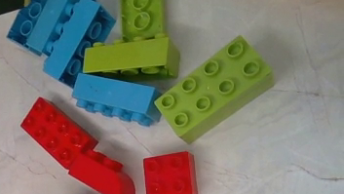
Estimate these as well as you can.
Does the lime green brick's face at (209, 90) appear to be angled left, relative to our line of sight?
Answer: yep
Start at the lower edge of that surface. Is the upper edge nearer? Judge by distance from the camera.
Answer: nope
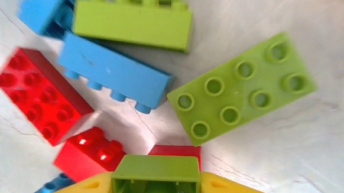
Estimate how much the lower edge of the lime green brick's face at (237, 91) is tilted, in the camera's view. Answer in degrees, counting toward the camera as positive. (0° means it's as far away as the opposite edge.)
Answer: -3
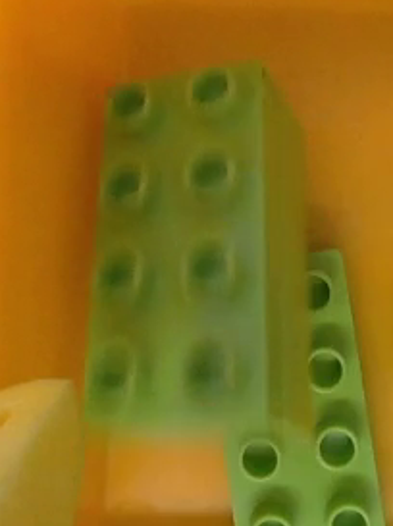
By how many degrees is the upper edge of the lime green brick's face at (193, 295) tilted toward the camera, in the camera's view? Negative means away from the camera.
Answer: -3
